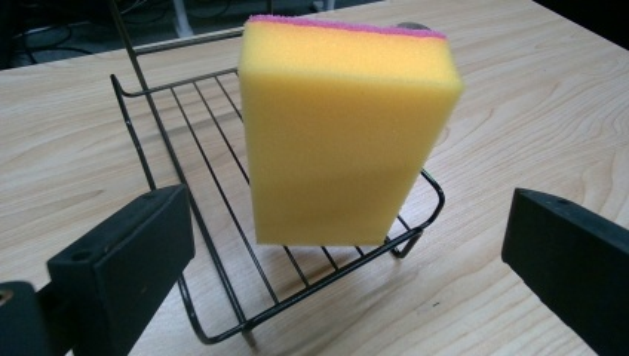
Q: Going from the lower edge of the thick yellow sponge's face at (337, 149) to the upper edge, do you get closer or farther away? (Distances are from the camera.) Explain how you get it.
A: Normal (right, down, forward): (0.05, 0.77, -0.64)
Result: Closer
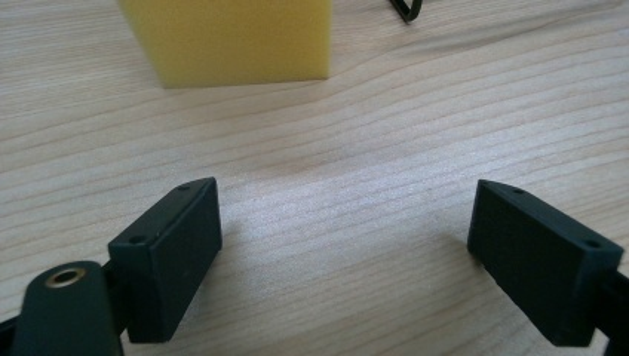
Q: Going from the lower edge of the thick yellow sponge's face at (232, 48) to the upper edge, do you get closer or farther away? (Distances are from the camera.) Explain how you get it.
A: Normal (right, down, forward): (0.09, 0.87, -0.48)
Result: Closer
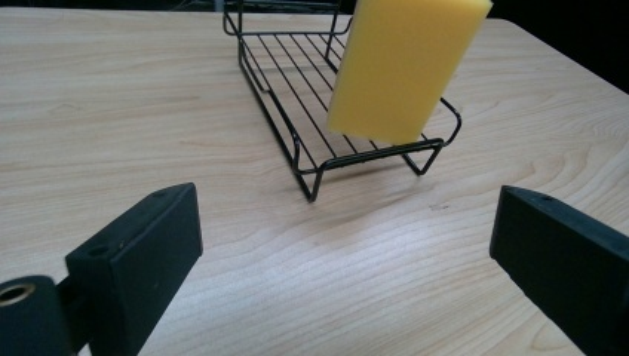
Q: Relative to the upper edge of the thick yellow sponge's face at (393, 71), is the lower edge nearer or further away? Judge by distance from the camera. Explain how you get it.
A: Normal (right, down, forward): (-0.06, 0.71, -0.70)
Result: Further away
